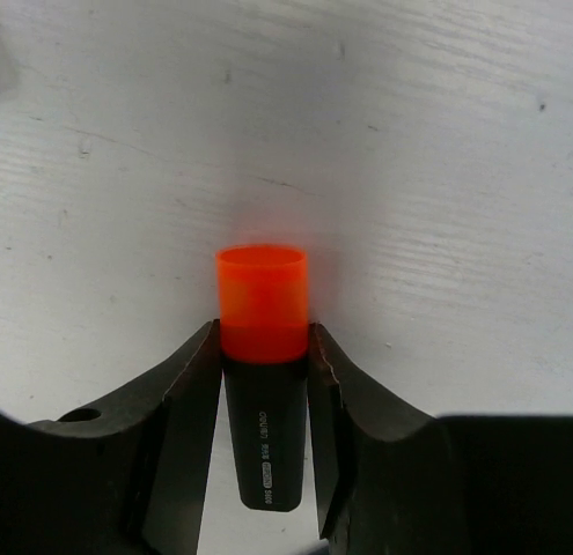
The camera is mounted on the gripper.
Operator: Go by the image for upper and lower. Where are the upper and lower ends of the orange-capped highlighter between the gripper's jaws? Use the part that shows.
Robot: [264, 246] and [268, 511]
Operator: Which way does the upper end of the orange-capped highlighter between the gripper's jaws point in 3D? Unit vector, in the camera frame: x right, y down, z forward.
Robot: (0.01, -0.91, -0.42)
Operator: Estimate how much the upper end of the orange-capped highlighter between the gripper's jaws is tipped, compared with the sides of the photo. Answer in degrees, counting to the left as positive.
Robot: 1
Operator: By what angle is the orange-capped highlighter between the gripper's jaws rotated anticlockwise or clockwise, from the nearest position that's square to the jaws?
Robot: 0°.
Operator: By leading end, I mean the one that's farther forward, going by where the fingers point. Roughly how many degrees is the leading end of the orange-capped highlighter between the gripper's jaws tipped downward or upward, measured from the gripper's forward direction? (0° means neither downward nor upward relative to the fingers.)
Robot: Up by 65°.
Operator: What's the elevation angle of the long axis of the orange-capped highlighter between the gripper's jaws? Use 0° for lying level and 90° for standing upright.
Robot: 1°.
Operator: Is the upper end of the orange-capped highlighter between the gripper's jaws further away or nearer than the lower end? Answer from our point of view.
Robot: Nearer.
